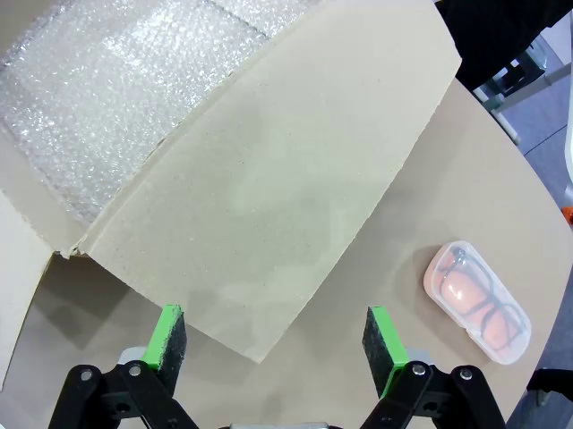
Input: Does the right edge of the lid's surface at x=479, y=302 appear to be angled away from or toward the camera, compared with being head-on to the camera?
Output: Away from the camera.
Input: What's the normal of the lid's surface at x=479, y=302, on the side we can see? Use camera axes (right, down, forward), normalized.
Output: (0.20, -0.09, -0.98)
